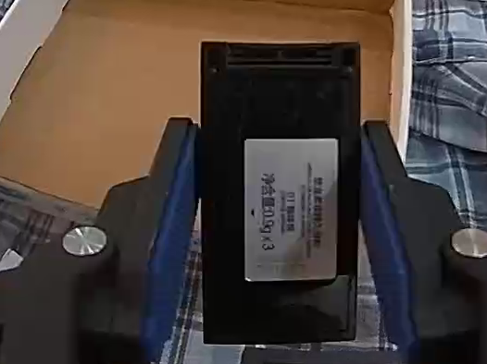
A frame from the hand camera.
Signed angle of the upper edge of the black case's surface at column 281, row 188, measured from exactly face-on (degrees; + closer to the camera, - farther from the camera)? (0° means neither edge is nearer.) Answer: 3
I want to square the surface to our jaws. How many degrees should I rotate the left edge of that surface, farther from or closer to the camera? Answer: 0 degrees
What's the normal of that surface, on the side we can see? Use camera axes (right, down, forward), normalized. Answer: [-0.04, 0.04, -1.00]
